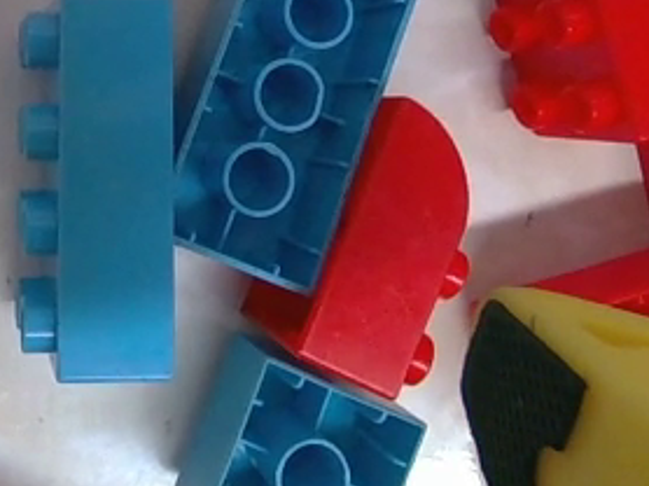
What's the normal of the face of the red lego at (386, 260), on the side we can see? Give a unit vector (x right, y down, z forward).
x=0.31, y=0.10, z=-0.94
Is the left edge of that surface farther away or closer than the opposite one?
closer
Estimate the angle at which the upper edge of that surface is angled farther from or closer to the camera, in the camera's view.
7 degrees closer
